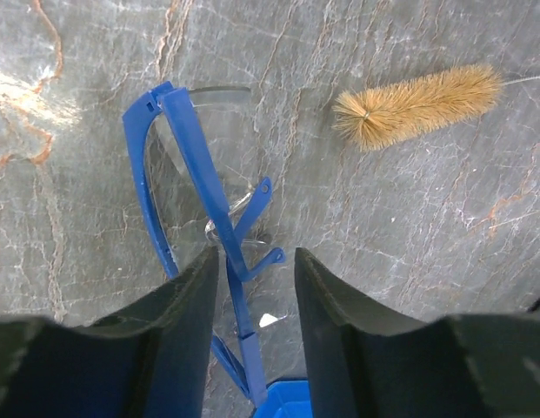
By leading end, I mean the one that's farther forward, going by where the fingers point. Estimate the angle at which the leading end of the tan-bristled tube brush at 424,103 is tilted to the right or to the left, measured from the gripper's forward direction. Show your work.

Ends: right 538,66; left 336,132
Axis, left to right (right, down, forward): (0.88, -0.34, 0.33)
Fingers: (-0.03, -0.76, 0.65)
Result: 63 deg to the right.

